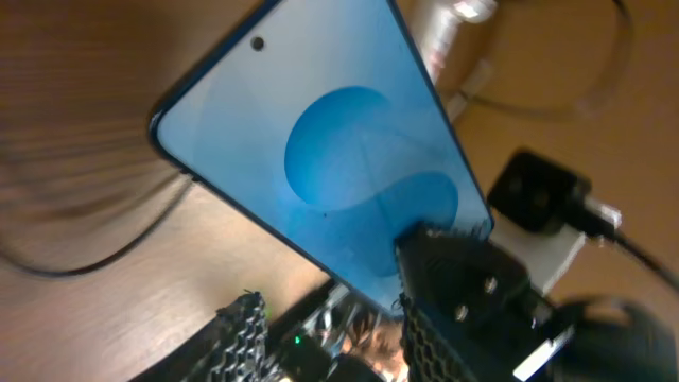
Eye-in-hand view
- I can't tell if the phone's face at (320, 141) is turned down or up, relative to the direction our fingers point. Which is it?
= Down
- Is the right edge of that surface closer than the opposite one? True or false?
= False
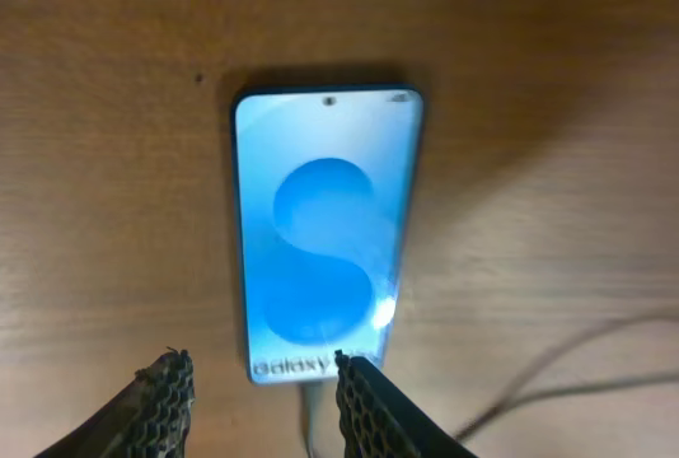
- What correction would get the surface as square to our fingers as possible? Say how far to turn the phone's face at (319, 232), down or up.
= Turn it up by 4°
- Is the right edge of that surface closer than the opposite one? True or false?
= False
